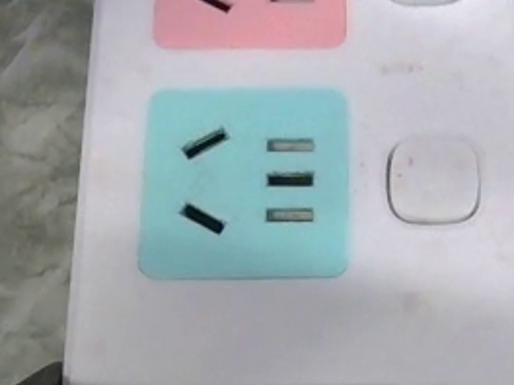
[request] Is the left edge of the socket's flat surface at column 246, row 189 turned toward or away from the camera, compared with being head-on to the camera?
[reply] away
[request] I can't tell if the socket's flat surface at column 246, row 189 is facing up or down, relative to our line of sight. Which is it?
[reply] up
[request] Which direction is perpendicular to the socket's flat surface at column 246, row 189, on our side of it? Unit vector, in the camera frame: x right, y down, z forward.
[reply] [-0.12, -0.41, -0.90]
